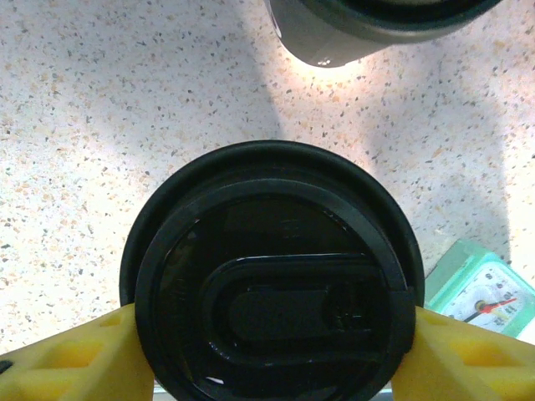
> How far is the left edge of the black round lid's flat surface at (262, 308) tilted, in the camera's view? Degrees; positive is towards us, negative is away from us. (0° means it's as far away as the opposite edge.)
-4
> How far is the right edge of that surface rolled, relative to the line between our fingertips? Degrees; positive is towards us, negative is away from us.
2
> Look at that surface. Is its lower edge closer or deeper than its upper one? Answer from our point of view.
deeper
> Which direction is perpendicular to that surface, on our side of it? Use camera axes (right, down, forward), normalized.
x=-0.06, y=0.13, z=-0.99
